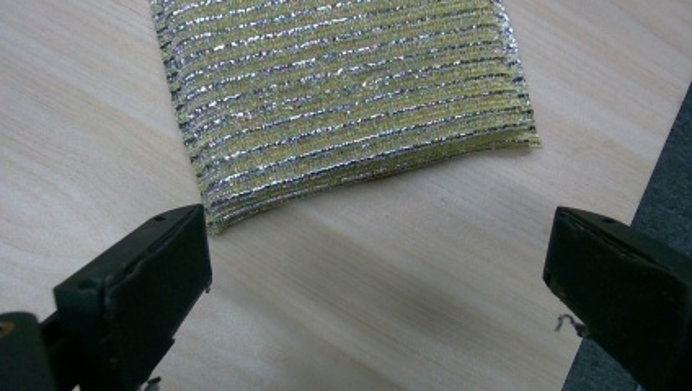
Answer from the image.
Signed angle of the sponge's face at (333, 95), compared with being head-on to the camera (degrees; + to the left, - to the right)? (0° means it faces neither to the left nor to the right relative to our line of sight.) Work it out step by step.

Normal (right, down, forward): [0.00, -0.21, -0.98]
Result: 2

